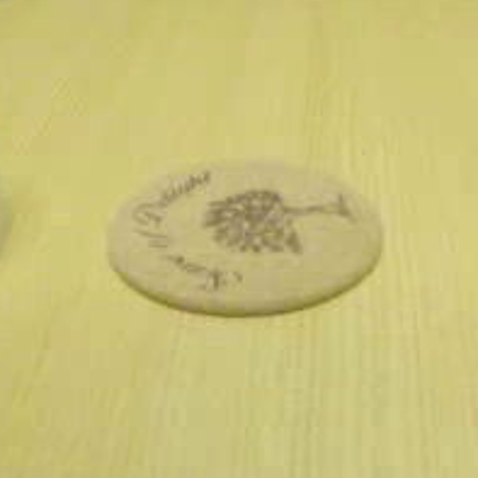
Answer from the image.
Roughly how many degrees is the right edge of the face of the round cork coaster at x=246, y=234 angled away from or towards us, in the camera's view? 2 degrees towards us.
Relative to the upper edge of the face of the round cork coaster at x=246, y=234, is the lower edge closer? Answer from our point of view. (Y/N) Y
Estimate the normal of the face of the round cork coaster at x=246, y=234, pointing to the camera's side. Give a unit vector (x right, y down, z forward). x=-0.03, y=-0.78, z=-0.63
